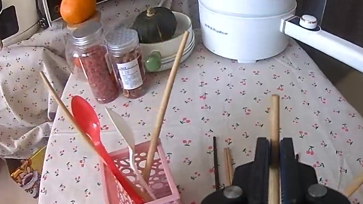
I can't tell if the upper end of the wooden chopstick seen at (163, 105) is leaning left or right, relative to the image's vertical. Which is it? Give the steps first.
Ends: upper (188, 31); lower (146, 180)
Result: Right.
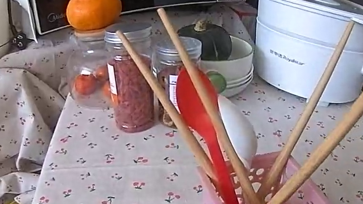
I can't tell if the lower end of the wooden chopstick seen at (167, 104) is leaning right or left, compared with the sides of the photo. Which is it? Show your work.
Ends: lower (215, 179); upper (117, 30)
Result: Right.
